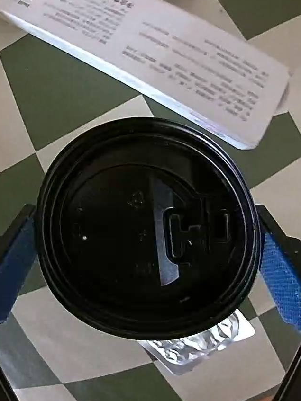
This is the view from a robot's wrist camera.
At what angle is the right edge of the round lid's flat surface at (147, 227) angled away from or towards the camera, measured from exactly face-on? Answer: 2 degrees towards the camera.
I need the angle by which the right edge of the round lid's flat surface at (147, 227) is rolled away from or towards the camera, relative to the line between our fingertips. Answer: 3 degrees towards the camera.
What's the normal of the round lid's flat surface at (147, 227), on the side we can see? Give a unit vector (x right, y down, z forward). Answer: [-0.02, -0.03, -1.00]
